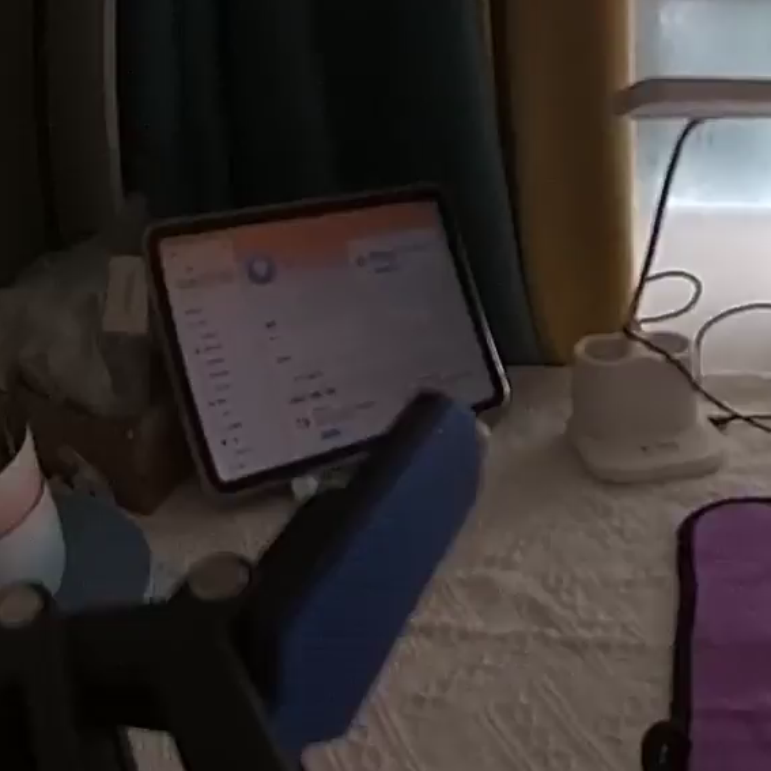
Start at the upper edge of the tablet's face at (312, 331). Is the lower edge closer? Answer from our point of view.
yes
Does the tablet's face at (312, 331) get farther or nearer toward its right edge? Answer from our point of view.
farther
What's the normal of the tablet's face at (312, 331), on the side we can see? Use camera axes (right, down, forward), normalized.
[0.38, -0.13, -0.92]
